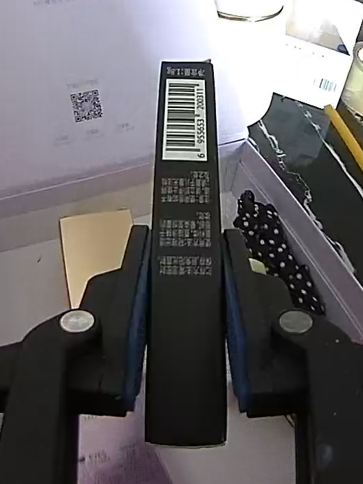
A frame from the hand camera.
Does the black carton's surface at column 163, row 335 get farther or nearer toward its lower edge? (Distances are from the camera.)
Nearer
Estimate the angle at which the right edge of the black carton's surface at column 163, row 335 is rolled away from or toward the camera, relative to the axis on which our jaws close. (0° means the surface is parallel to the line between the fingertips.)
0 degrees
